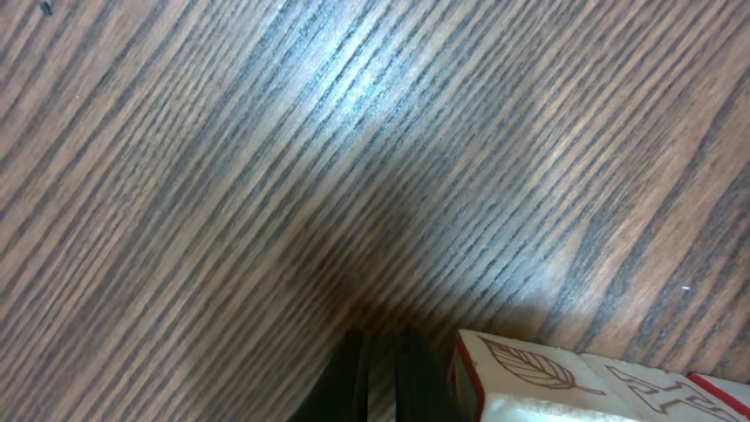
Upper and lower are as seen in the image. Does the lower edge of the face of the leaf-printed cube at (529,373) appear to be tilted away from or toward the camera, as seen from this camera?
toward
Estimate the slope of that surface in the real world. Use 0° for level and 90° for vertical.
89 deg
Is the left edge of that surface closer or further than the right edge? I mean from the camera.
closer
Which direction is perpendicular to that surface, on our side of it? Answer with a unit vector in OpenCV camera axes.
[0.18, -0.97, -0.13]
